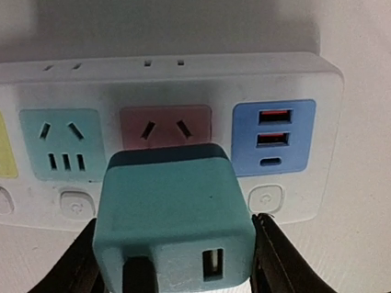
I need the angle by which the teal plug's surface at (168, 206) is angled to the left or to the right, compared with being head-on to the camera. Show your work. Normal (right, down, forward): (-0.02, -0.83, -0.56)
Result: 5° left
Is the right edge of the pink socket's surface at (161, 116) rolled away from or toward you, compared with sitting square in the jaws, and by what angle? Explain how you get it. Normal (right, down, forward): (0.05, 0.45, -0.89)
Line between the fingertips: (1.00, -0.02, 0.05)
Result: 0°
